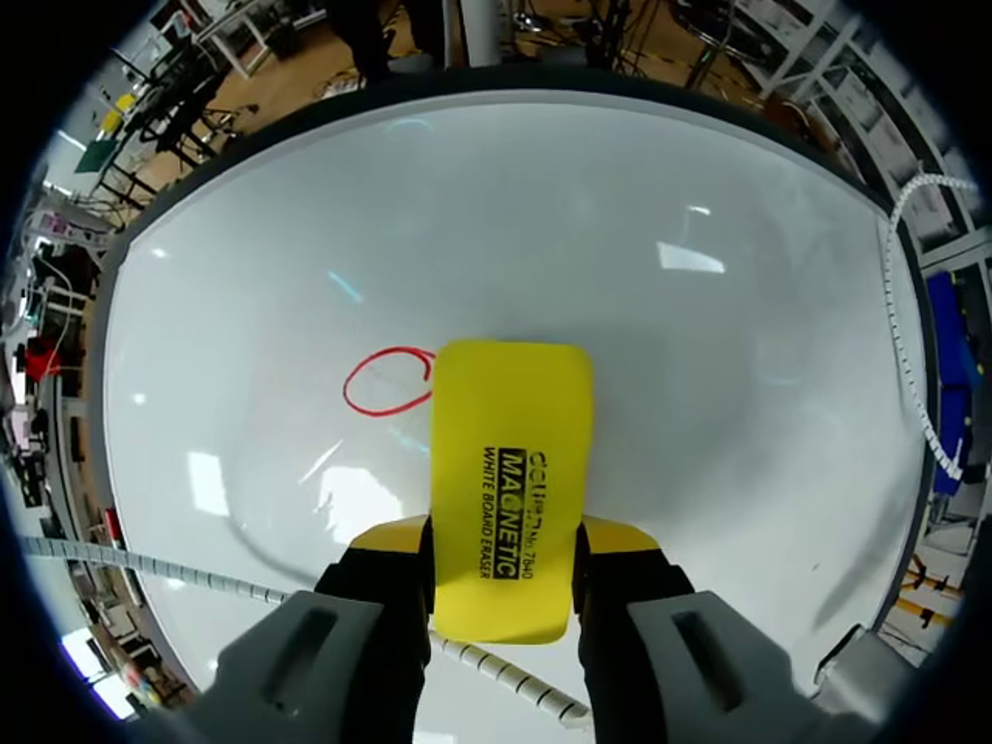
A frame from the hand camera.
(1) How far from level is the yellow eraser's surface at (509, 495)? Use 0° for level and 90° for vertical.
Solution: 1°
